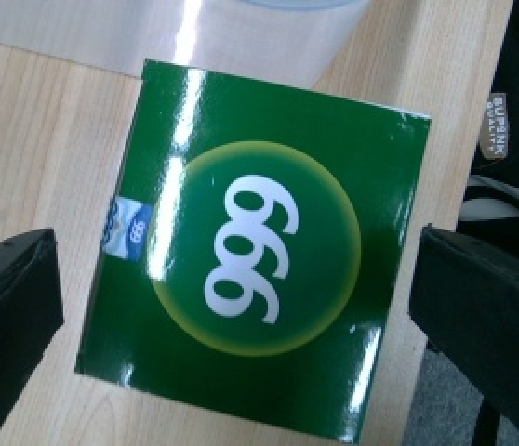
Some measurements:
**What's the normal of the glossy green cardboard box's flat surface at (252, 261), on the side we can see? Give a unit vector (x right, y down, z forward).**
[0.10, -0.03, -0.99]

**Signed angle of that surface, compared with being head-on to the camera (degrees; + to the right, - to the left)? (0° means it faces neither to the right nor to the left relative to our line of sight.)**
5

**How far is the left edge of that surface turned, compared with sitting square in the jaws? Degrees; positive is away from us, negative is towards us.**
3

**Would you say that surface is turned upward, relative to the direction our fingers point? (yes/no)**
Yes

